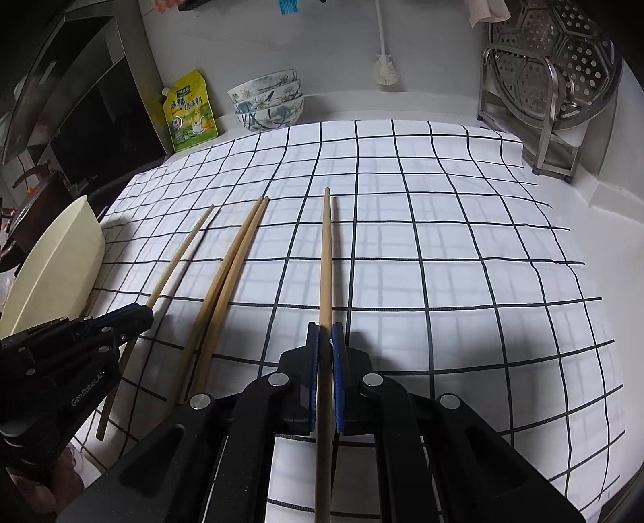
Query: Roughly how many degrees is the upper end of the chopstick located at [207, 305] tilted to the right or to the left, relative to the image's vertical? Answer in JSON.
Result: {"direction": "right", "degrees": 23}
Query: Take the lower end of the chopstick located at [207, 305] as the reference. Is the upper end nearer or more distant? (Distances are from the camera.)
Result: More distant
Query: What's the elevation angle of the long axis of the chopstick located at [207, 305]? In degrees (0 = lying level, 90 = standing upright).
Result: 0 deg
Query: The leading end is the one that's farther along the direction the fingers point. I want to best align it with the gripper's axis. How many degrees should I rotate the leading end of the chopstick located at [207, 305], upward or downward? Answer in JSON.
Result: {"turn": "down", "degrees": 39}
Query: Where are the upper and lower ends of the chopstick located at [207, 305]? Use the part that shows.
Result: [262, 197] and [168, 418]
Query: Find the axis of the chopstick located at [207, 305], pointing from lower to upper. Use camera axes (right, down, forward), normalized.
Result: x=0.18, y=-0.77, z=0.62
